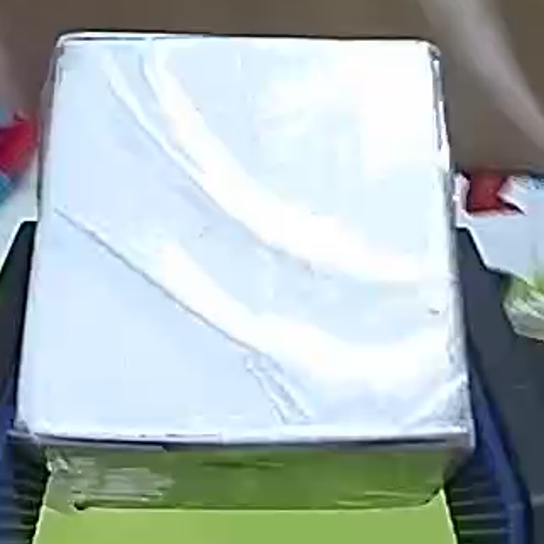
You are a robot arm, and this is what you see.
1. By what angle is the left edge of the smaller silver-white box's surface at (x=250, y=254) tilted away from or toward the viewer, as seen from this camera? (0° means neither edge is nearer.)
1 deg away from the viewer.
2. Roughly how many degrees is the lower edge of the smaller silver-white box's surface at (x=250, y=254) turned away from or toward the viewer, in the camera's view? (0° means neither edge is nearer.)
22 deg toward the viewer.
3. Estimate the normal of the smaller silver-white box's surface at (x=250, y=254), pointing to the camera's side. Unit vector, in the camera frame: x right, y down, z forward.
x=0.00, y=-0.36, z=-0.93
